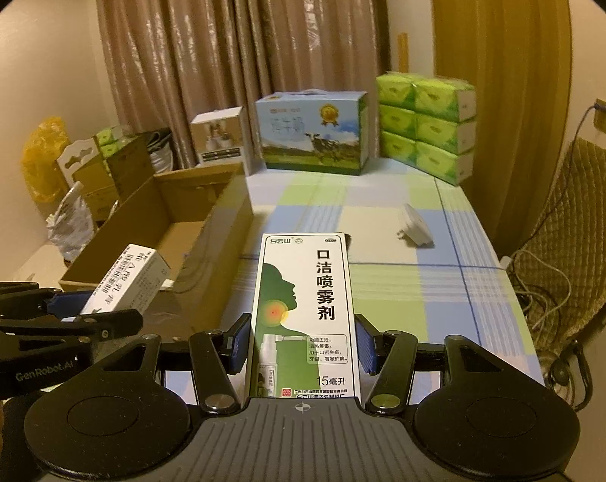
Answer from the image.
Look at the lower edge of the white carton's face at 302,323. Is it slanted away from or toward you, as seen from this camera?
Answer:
Toward
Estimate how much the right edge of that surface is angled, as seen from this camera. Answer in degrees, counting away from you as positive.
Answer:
-2
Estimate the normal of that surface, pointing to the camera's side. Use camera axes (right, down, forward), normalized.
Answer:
x=-0.03, y=-0.67, z=-0.74
